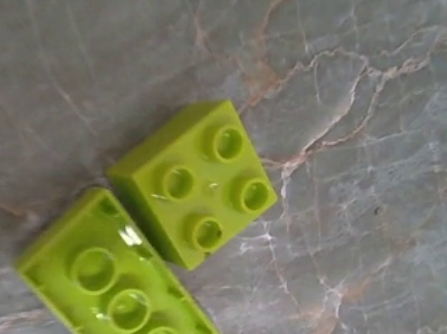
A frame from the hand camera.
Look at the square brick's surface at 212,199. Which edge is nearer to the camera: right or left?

The left edge.

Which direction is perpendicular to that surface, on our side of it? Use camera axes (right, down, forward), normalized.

[0.53, 0.04, -0.85]

